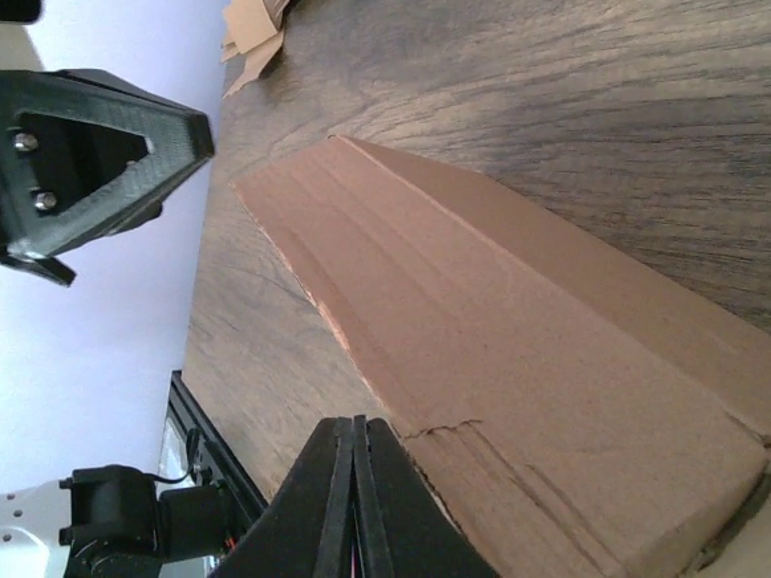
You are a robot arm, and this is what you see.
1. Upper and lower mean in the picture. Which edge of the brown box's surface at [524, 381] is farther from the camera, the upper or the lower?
upper
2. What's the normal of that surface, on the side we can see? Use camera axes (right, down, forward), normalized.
(-0.14, -0.75, -0.64)
